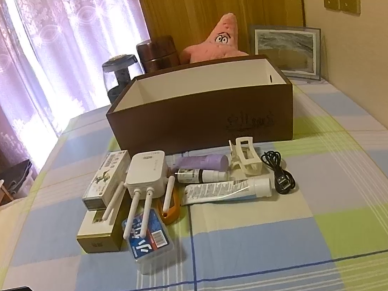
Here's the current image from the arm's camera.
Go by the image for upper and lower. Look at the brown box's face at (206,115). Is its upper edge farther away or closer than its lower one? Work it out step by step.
Normal (right, down, forward): x=-0.04, y=0.54, z=-0.84
Result: closer
